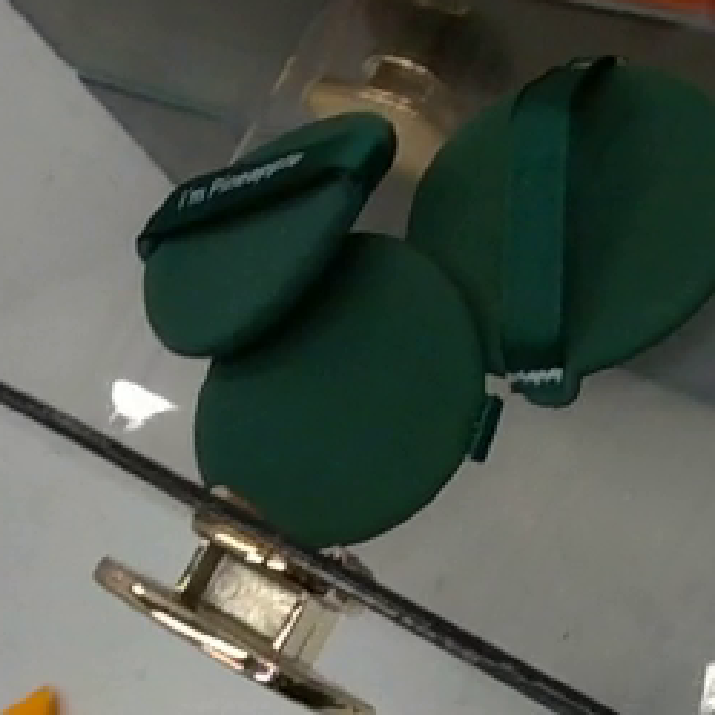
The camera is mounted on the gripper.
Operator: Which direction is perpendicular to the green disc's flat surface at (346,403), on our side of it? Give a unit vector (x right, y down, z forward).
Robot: x=-0.48, y=-0.45, z=-0.75
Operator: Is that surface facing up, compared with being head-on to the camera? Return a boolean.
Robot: true
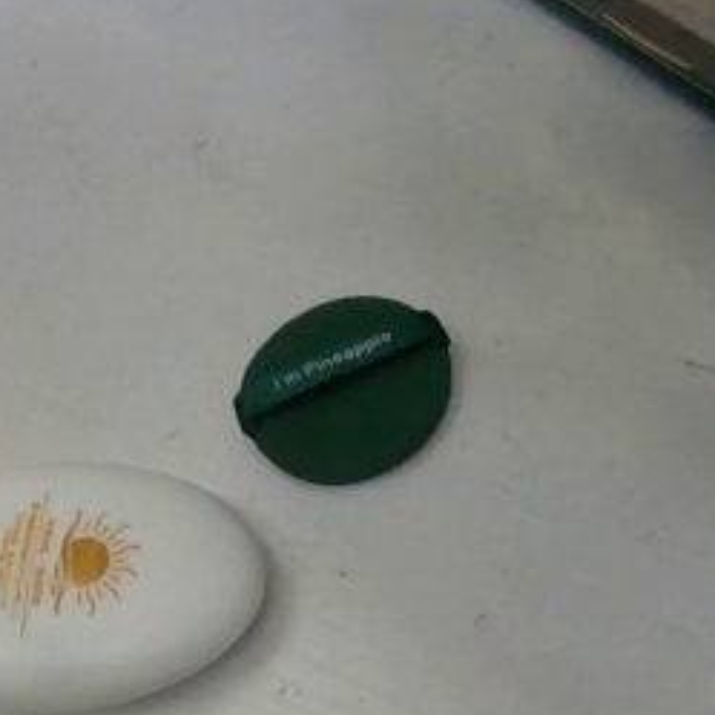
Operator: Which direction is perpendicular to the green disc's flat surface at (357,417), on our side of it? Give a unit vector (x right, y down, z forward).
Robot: x=-0.17, y=-0.42, z=-0.89
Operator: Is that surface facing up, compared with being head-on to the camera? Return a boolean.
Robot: true
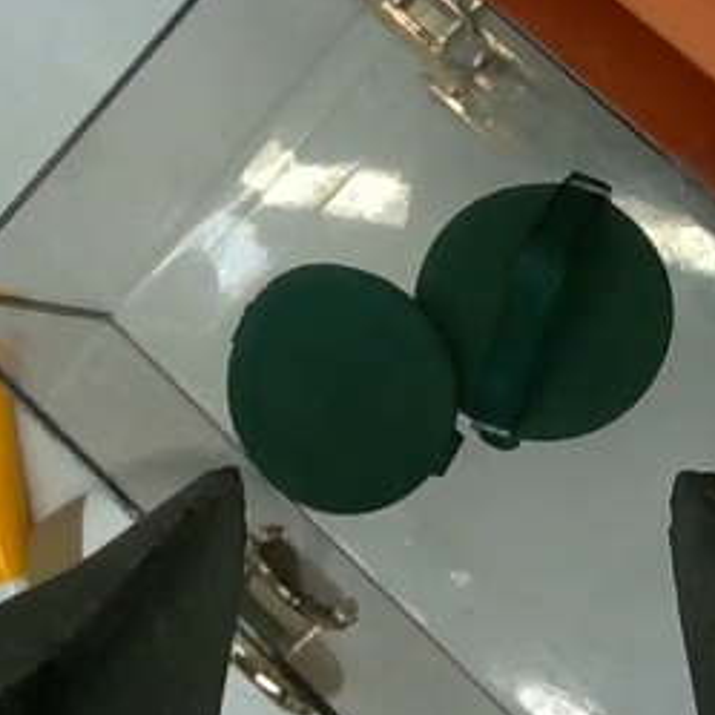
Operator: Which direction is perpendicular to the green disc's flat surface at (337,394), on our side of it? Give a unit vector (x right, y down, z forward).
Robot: x=-0.29, y=0.00, z=-0.96
